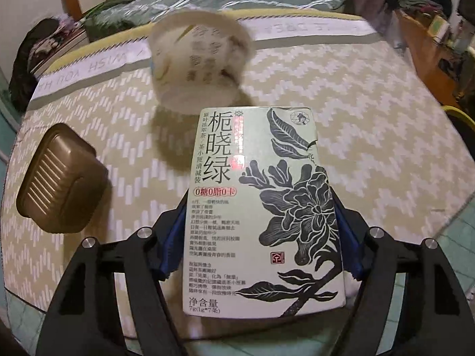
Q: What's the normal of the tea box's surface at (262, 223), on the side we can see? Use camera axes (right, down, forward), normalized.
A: (-0.04, -0.47, -0.88)
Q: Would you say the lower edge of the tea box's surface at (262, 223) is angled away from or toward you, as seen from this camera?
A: toward
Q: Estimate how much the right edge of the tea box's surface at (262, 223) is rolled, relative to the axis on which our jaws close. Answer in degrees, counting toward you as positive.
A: -2
